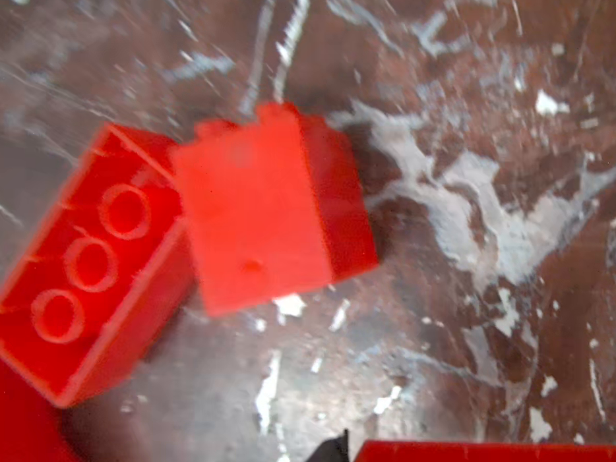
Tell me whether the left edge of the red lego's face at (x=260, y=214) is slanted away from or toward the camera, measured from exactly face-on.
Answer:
Away.
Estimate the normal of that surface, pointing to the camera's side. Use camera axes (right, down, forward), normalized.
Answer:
[-0.45, 0.04, -0.89]
